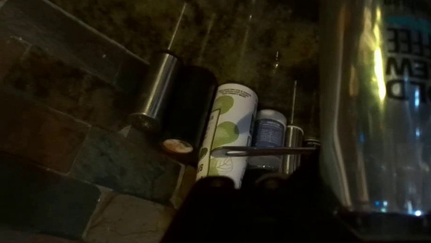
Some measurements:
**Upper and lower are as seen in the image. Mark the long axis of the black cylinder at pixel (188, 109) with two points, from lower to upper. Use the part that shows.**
(181, 153) and (196, 66)

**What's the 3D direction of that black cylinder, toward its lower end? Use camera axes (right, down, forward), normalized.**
x=-0.11, y=0.87, z=-0.47

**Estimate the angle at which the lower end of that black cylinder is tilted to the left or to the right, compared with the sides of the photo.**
To the left by 10°

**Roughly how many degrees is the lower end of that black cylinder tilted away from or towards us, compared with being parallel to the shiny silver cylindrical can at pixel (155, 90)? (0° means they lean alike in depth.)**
Away from us by 3°

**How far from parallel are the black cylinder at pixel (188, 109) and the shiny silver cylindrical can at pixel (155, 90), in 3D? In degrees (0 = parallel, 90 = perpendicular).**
4°

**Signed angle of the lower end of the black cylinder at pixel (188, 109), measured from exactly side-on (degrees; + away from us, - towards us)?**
-30

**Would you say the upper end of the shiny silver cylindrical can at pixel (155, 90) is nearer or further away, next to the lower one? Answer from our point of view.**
Further away

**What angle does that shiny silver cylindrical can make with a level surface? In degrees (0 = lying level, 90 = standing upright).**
87°

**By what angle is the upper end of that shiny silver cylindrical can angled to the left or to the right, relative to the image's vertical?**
To the right by 17°

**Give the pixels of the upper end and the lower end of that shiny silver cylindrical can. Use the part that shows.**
(167, 50) and (143, 130)

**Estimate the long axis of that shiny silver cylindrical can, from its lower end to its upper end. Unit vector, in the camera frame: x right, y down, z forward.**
x=0.15, y=-0.84, z=0.52

